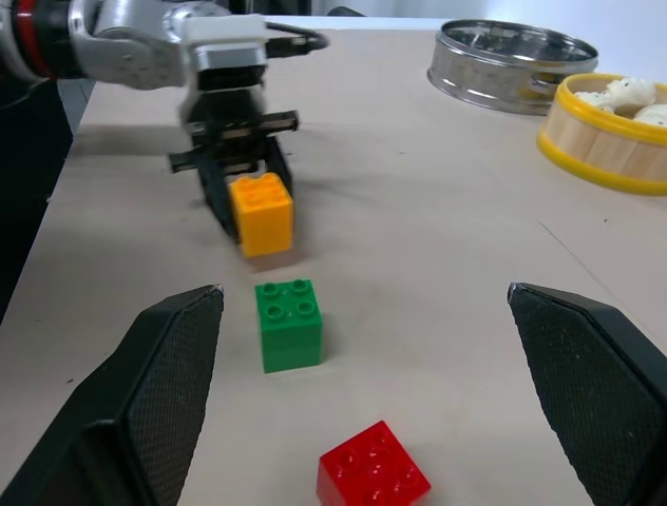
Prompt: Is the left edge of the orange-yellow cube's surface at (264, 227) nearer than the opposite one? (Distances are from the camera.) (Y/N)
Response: Y

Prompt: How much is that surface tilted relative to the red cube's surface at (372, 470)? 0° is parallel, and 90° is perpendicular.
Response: 85°

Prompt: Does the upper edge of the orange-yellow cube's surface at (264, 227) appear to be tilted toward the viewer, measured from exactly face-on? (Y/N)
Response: Y

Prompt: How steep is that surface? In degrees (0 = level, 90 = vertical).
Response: 87°

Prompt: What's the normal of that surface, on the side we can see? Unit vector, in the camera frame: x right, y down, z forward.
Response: (0.33, 0.67, -0.67)

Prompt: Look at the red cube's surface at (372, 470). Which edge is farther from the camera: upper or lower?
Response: upper

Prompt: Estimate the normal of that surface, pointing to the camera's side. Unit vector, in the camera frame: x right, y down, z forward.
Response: (0.01, -0.77, -0.64)

